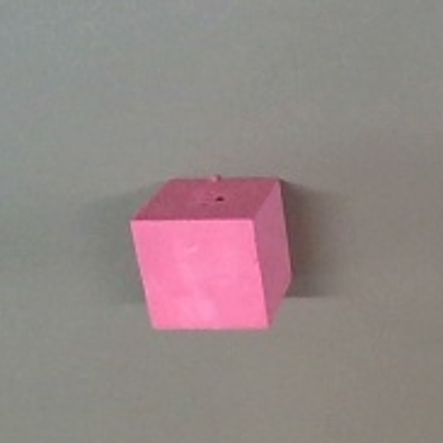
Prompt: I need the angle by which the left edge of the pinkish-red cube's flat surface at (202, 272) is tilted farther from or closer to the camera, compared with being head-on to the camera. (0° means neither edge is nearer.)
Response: Farther from the camera by 19°

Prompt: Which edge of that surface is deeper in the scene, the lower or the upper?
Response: The lower edge

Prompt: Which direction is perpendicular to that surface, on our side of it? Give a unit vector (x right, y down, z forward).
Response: (-0.28, 0.40, -0.87)

